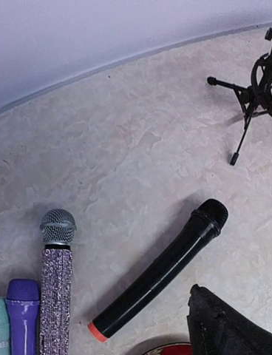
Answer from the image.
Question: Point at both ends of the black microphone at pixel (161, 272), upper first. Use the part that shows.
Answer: (221, 203) and (94, 334)

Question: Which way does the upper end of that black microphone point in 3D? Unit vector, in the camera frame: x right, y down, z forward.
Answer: (0.68, -0.69, 0.25)

